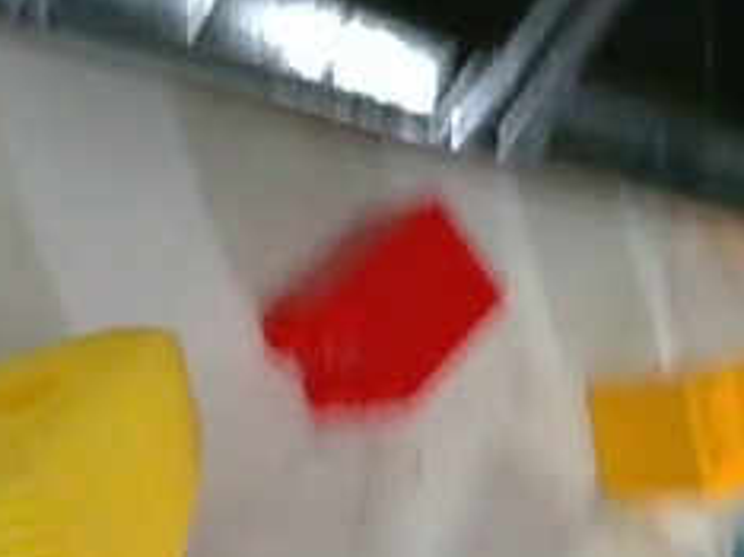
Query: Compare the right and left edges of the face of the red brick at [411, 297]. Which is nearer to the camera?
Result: the left edge
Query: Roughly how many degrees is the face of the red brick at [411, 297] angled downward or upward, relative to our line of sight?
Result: 6° upward
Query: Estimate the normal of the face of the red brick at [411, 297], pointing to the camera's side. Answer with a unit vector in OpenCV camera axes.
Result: x=0.50, y=-0.10, z=-0.86
